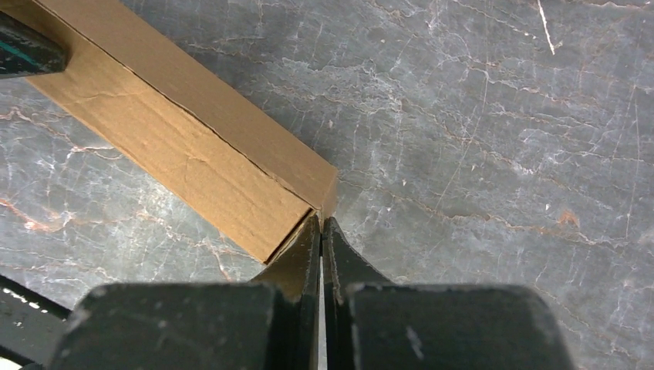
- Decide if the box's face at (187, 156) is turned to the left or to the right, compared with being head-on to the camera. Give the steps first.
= Normal (right, down, forward): [-0.13, 0.21, -0.97]
Result: left
